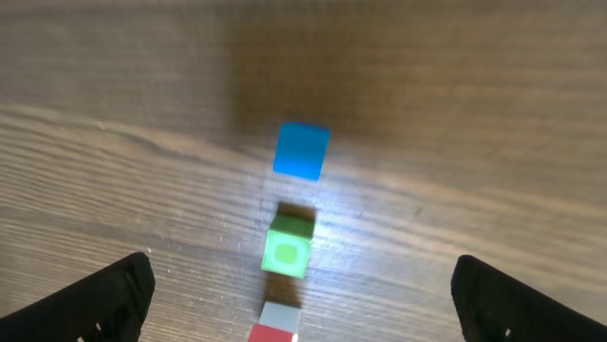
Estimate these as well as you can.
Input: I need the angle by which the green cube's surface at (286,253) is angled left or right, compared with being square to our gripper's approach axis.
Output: left by 3 degrees
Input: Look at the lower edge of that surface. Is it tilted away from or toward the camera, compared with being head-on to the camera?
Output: away
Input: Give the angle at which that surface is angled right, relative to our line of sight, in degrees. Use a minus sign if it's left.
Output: -7
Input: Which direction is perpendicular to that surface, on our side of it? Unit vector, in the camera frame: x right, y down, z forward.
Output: (-0.06, 0.18, -0.98)
